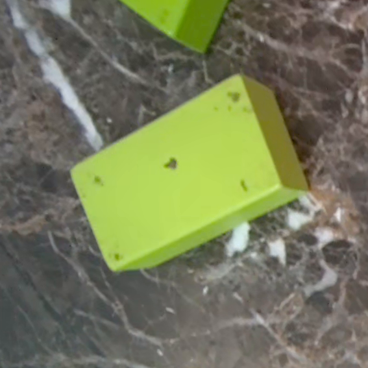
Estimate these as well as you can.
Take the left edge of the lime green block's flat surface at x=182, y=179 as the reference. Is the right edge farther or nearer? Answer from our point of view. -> nearer
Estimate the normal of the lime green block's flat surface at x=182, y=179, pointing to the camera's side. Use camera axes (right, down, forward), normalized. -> [-0.66, -0.05, -0.75]
